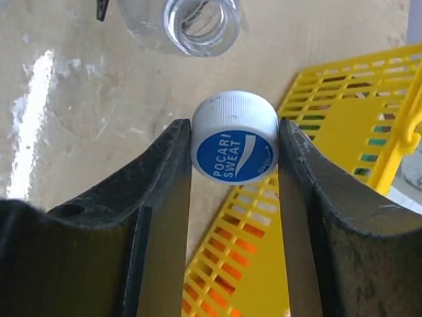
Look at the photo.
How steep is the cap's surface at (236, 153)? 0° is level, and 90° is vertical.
47°

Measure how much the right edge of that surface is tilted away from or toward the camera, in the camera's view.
Toward by 1°

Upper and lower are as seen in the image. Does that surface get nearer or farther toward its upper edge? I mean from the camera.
Nearer

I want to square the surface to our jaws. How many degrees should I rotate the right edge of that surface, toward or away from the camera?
0°

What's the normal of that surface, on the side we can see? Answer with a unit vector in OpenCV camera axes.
[-0.06, 0.68, -0.73]

